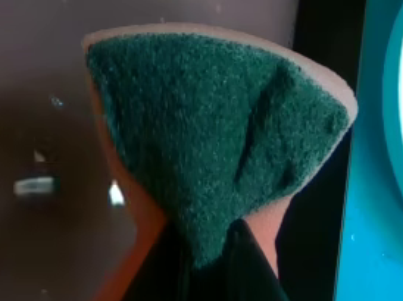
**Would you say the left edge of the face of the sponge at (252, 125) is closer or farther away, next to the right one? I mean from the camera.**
closer

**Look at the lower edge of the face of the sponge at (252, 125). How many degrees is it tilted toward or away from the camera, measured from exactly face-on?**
4 degrees away from the camera

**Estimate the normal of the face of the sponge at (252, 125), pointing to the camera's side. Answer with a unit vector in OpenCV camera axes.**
[0.07, 0.12, -0.99]

